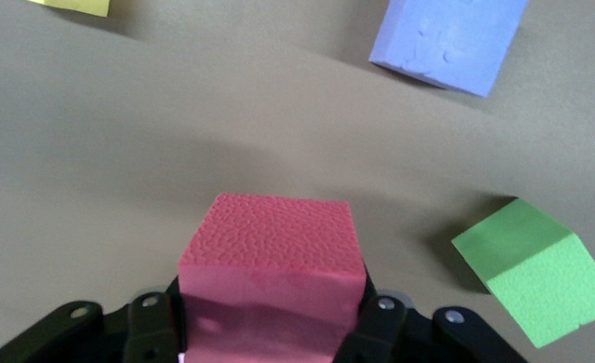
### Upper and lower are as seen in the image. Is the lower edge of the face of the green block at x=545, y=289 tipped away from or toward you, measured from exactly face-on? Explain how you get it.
Normal (right, down, forward): [-0.10, 0.31, -0.95]
Result: Away from me

